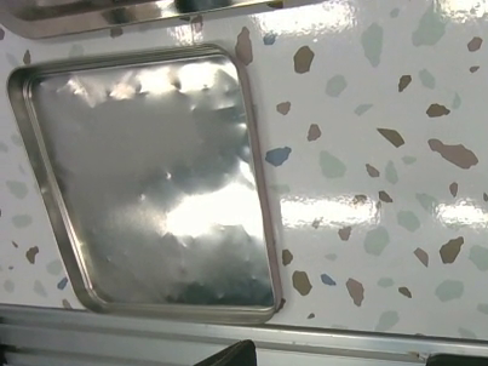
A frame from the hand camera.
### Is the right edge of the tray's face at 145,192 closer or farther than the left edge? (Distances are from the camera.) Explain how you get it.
Normal (right, down, forward): [-0.51, 0.17, -0.84]
Result: closer

